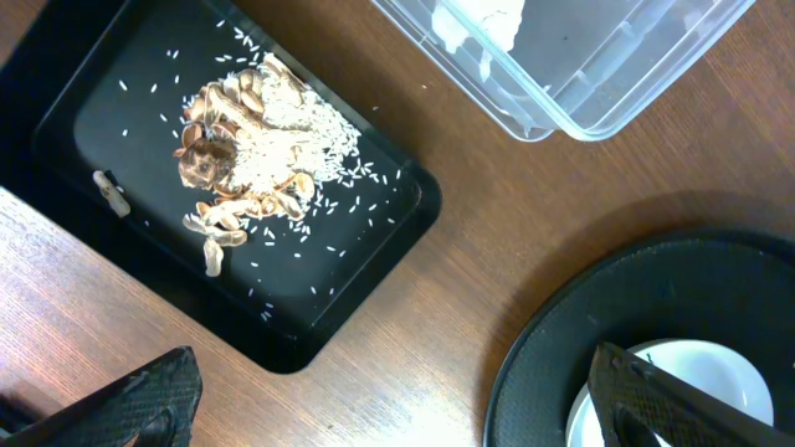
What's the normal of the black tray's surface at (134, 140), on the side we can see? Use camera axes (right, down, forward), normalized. (0.06, 0.21, -0.98)
